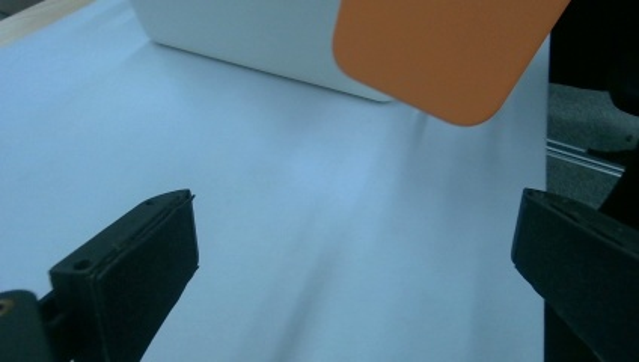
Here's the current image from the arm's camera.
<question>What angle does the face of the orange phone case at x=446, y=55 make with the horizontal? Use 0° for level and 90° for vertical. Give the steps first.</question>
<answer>Normal (right, down, forward): x=-0.46, y=0.49, z=-0.74
Up: x=0.03, y=-0.60, z=-0.80
Result: 73 degrees</answer>
